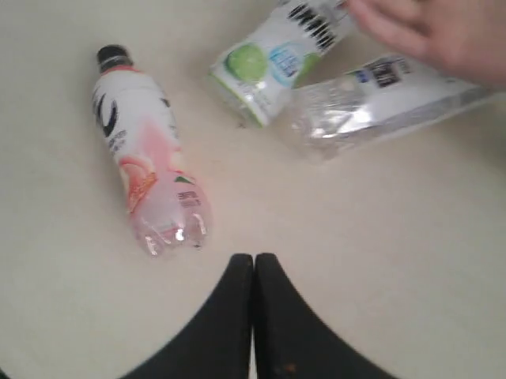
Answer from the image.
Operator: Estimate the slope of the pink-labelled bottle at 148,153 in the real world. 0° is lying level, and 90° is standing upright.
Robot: 0 degrees
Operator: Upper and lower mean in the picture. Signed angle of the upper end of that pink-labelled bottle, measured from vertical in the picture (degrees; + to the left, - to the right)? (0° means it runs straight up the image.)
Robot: 18
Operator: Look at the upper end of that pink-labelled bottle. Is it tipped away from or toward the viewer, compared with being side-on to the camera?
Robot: away
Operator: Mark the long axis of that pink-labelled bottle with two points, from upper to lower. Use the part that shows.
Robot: 111,45 and 181,253
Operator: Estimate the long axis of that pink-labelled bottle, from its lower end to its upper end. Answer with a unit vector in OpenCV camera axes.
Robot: x=-0.37, y=-0.88, z=0.31
